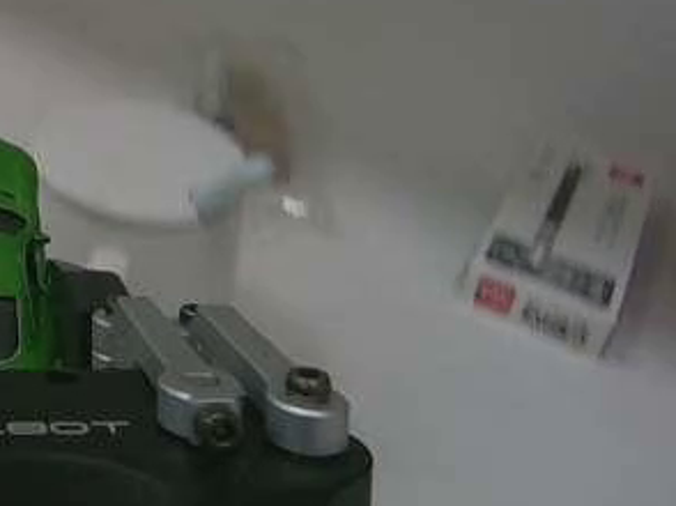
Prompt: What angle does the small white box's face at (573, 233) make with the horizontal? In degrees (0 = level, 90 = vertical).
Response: 0 degrees.

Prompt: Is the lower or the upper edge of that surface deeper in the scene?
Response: Upper.

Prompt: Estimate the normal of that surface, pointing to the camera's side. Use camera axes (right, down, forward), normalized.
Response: (0.25, -0.77, -0.59)

